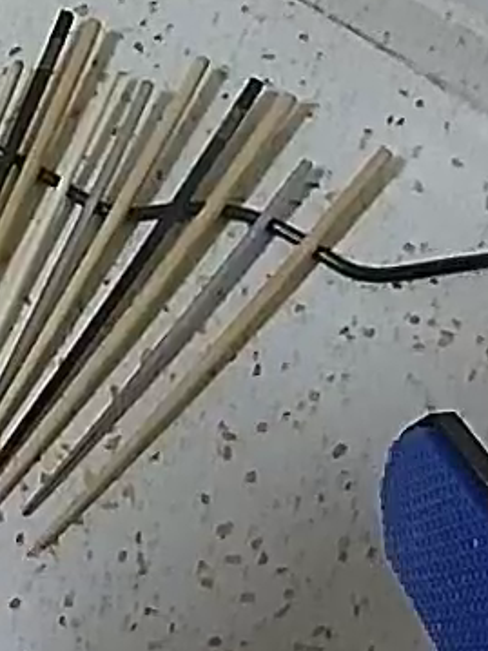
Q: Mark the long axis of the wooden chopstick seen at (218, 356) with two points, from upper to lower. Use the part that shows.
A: (392, 153) and (34, 551)
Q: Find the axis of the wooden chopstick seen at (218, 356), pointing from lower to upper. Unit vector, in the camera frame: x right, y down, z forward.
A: x=0.63, y=-0.70, z=0.33
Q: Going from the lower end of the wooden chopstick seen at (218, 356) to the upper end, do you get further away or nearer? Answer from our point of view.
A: further away
